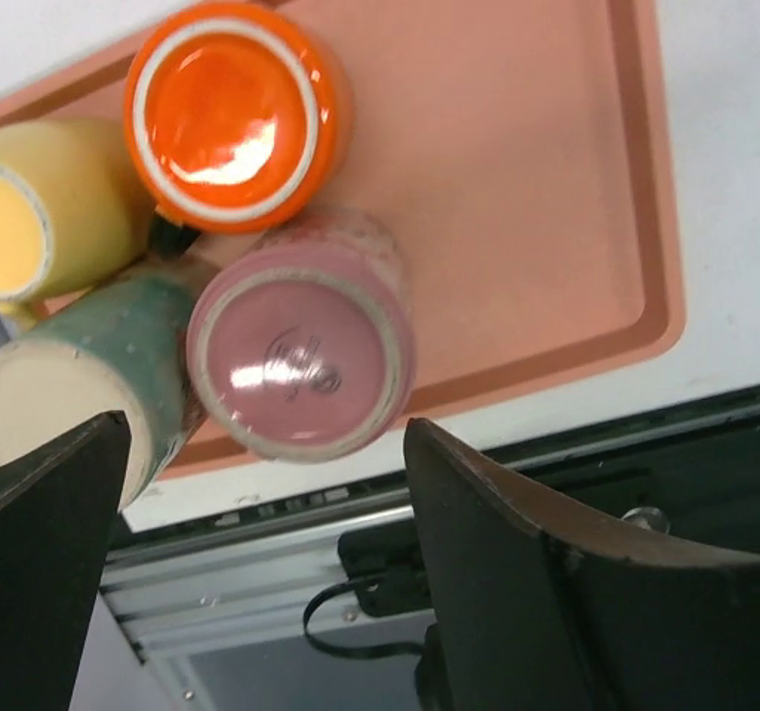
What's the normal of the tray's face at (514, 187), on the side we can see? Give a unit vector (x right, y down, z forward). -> [-0.01, 0.34, -0.94]
